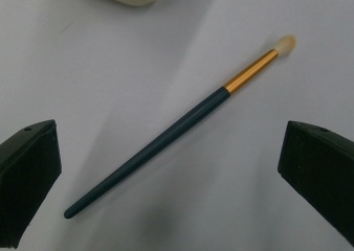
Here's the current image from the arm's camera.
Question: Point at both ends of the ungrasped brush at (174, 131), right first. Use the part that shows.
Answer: (294, 37) and (65, 217)

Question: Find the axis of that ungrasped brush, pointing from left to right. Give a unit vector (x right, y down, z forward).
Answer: (0.78, -0.62, 0.13)

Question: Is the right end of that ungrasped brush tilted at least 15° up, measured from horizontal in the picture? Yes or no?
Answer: Yes.

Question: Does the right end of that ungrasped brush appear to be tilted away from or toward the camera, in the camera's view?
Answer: Away.

